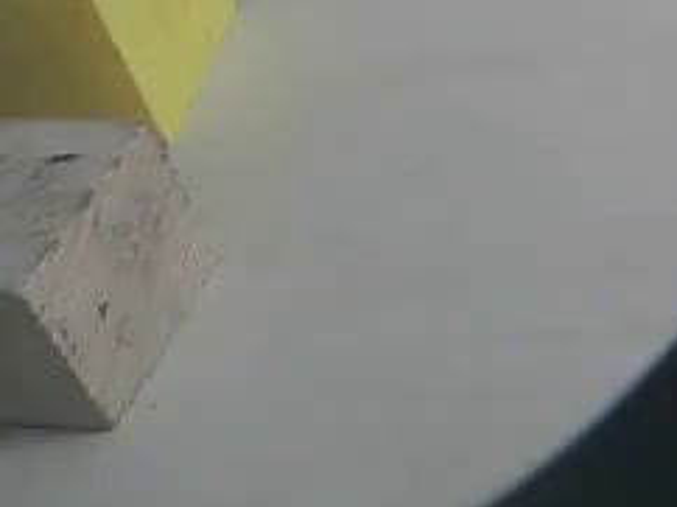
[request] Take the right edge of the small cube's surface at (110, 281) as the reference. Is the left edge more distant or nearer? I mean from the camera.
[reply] nearer
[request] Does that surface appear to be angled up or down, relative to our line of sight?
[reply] down
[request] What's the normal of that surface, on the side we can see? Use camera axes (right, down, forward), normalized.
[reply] [0.86, 0.08, -0.50]
